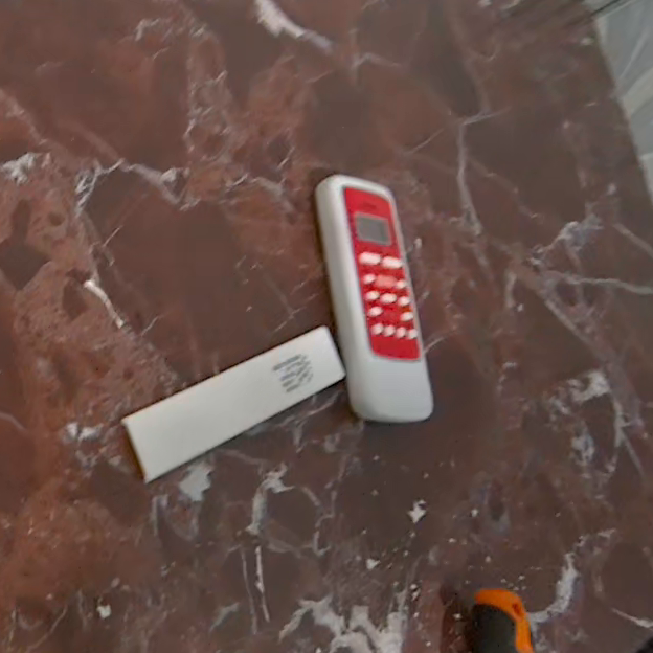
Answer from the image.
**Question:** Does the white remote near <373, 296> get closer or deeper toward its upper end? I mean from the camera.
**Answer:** deeper

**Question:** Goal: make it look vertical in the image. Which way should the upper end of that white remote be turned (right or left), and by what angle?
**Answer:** turn it 11° right

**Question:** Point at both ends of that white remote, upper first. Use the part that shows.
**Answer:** <349, 171> and <396, 423>

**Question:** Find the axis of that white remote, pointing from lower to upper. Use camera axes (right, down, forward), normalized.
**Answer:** (-0.16, -0.96, 0.23)

